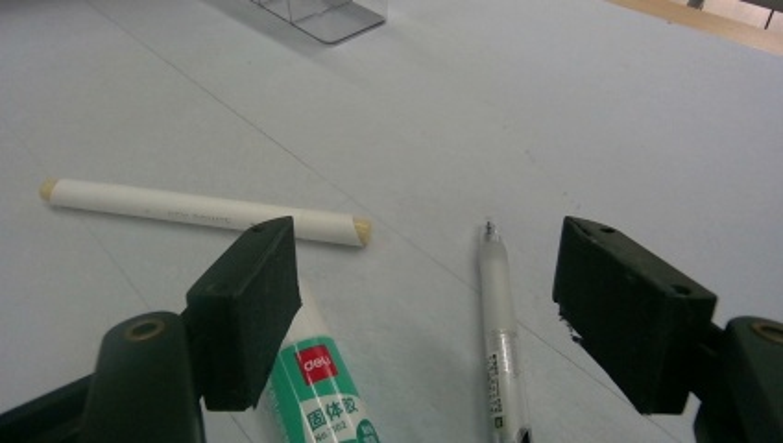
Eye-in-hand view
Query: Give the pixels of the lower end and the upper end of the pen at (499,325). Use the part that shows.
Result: (510,442) and (490,222)
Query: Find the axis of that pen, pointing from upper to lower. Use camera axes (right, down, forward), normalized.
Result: (-0.09, 0.75, -0.66)
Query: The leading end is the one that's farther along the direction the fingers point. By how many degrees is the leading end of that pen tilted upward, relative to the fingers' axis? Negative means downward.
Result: 32
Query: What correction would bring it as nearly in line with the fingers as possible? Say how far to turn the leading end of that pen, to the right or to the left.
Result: Turn it left by 6 degrees.
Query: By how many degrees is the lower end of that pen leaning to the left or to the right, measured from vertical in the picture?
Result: Right by 5 degrees.
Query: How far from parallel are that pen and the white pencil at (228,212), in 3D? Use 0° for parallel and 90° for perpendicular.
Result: 88 degrees.
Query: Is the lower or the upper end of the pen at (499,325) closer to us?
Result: Lower.
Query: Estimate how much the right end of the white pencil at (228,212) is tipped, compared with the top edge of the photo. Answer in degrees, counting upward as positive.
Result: -6
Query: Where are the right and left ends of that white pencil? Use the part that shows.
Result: (371,228) and (39,191)
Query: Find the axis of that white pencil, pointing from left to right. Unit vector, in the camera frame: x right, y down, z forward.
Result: (0.99, 0.11, -0.07)
